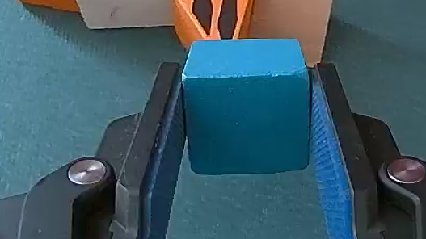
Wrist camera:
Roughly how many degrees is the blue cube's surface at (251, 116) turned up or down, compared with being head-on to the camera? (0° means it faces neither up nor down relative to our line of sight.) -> Down by 30°.
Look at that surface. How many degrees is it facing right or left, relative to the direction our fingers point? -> 0°.
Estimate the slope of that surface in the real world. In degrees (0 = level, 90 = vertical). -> 54°.
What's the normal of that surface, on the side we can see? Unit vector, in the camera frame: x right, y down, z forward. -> [-0.06, 0.51, -0.86]
